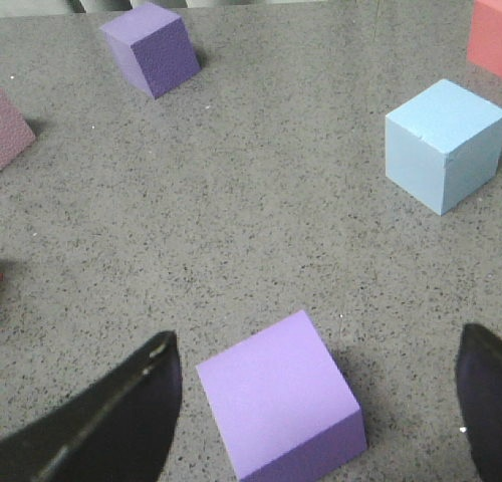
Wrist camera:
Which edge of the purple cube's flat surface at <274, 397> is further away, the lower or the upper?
Upper.

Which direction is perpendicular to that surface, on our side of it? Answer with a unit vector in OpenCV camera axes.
[-0.22, -0.60, -0.77]

